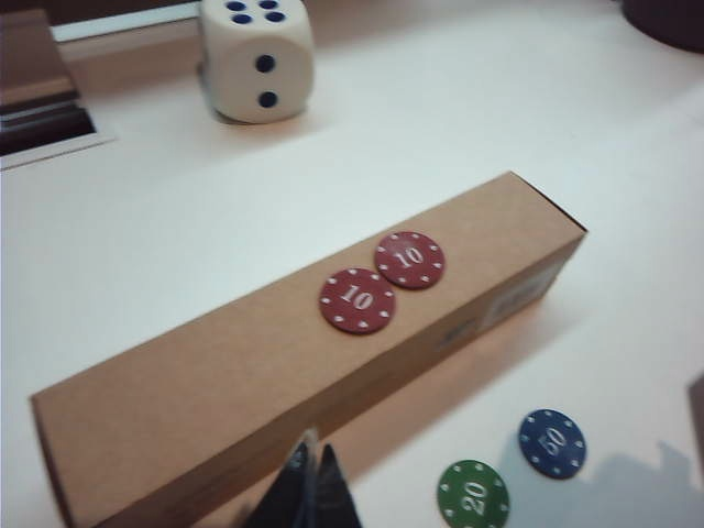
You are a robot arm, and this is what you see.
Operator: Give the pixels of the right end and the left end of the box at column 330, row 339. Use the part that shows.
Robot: column 567, row 201 and column 55, row 500
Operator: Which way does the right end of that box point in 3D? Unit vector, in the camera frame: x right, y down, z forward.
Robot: x=0.81, y=-0.42, z=0.41
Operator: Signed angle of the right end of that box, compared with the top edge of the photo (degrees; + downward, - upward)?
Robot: -30
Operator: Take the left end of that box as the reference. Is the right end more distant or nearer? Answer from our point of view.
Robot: More distant.
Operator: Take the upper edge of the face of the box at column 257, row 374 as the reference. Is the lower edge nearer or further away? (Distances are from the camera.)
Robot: Nearer.
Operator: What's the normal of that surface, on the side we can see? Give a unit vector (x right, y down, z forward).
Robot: x=0.09, y=-0.60, z=-0.79
